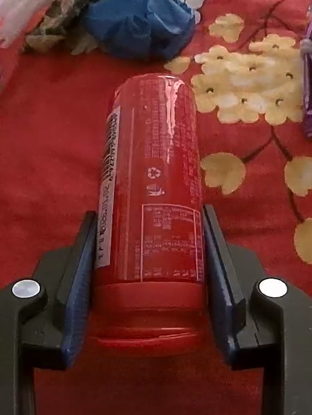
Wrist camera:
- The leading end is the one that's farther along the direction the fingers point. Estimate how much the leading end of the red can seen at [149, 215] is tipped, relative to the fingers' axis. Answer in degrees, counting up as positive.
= 41
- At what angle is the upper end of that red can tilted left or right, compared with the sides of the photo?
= Right by 1°
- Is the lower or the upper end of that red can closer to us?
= The lower end
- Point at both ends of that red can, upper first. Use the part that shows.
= [150, 73] and [148, 355]
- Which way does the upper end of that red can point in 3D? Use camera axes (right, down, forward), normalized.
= [0.00, -0.92, 0.39]
